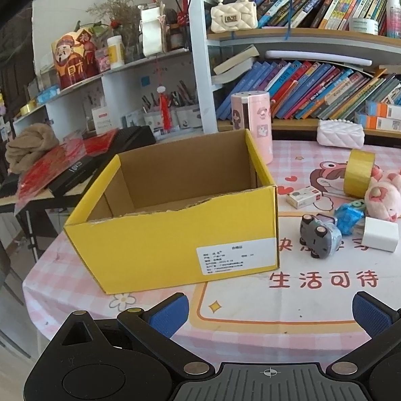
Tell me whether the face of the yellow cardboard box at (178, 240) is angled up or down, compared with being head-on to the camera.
down
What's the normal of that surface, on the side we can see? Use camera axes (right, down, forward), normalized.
(-0.02, 0.50, -0.87)
